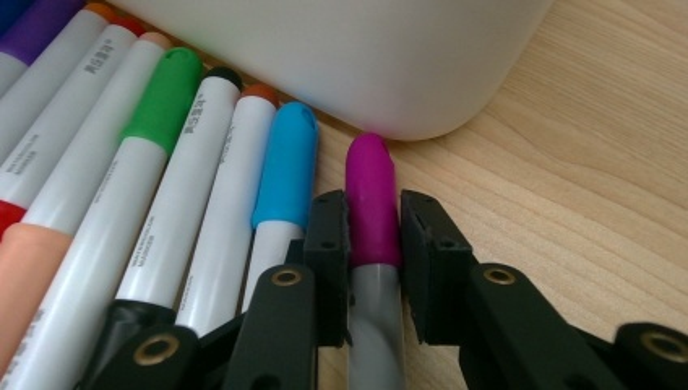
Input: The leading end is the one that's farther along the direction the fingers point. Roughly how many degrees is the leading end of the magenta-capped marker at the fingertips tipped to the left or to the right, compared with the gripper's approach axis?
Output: 1 deg left
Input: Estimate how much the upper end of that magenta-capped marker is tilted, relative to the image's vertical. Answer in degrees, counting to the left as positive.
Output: 5
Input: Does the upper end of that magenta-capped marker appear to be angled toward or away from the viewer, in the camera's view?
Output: away
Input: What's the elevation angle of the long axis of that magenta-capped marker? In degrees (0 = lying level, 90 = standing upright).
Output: 8 deg
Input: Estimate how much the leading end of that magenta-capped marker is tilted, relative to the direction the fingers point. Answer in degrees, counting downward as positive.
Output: -35
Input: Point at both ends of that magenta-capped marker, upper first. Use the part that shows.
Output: (366, 133) and (376, 267)
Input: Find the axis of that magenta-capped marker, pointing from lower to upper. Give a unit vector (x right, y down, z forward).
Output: (-0.02, -0.80, 0.60)
